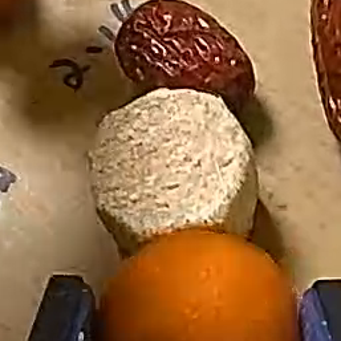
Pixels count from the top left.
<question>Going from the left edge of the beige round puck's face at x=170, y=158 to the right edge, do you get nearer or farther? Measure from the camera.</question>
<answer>Nearer.</answer>
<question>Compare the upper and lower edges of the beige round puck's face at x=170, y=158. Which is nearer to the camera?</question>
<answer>The lower edge.</answer>
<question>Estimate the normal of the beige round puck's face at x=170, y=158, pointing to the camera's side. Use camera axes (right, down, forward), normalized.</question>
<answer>(-0.22, -0.53, -0.82)</answer>
